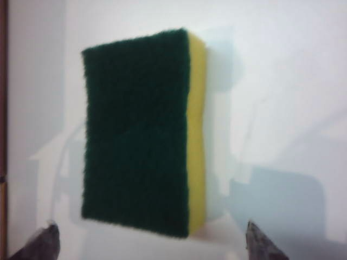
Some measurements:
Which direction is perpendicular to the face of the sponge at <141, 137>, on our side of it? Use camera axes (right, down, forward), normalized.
[-0.45, 0.00, -0.89]
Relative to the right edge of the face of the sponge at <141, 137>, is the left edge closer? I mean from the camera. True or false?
False.
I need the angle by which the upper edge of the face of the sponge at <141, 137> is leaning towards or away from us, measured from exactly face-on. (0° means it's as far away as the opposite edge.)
Towards by 2 degrees.
